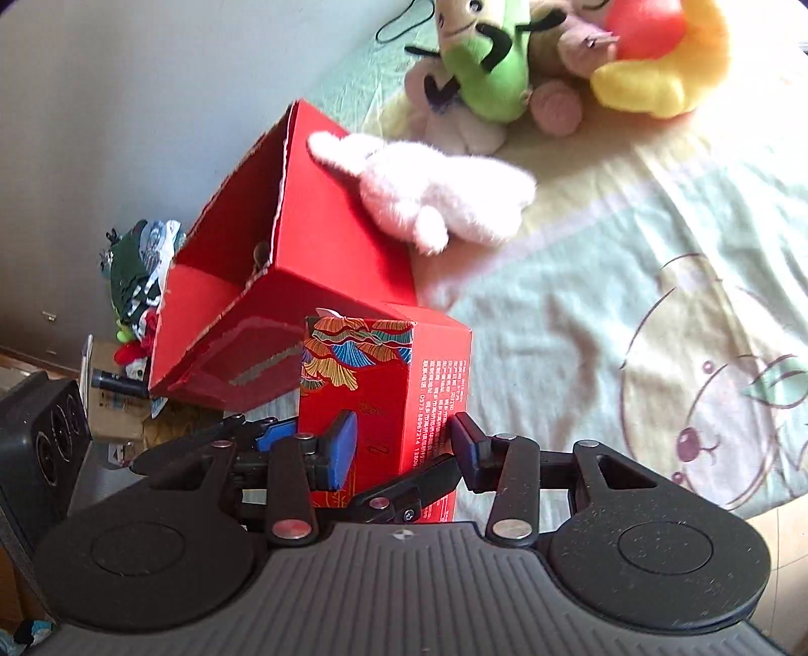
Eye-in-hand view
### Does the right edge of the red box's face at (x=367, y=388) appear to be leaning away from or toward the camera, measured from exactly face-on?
toward

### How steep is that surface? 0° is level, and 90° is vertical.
22 degrees

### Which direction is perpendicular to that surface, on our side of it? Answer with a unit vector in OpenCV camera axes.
(-0.38, -0.05, -0.92)

